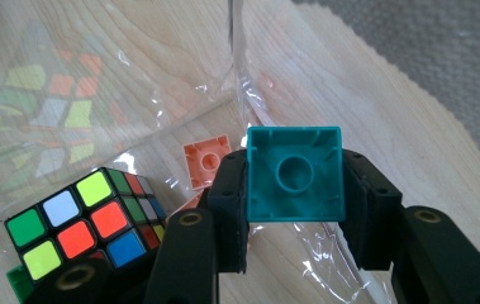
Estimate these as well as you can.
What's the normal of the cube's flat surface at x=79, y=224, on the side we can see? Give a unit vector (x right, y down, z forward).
x=-0.05, y=-0.20, z=-0.98

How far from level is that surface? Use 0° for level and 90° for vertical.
0 degrees

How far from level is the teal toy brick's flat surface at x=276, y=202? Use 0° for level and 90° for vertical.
6 degrees

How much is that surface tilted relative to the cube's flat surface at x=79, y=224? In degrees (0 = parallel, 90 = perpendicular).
7 degrees

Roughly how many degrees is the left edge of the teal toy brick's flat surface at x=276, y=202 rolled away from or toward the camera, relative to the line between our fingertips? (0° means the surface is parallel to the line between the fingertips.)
2 degrees away

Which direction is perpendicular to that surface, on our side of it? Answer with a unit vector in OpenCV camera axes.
x=-0.12, y=-0.28, z=-0.95

